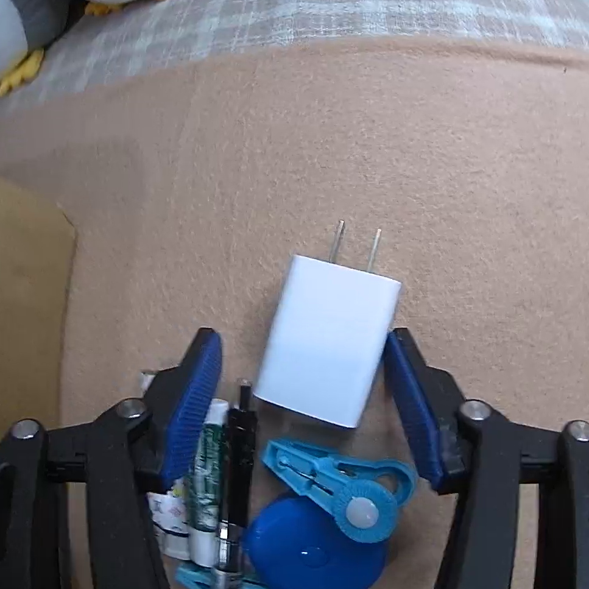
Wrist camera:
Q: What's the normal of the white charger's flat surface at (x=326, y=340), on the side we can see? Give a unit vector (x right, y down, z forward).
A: [-0.21, -0.13, -0.97]
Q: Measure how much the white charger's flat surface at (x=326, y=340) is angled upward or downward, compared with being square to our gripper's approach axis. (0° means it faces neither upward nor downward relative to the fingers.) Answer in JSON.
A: {"direction": "up", "degrees": 31}
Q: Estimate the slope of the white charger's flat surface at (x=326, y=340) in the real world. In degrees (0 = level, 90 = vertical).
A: 2 deg.
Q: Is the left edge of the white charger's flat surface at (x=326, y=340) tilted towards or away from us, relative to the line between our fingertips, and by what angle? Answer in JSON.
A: {"direction": "away", "degrees": 11}
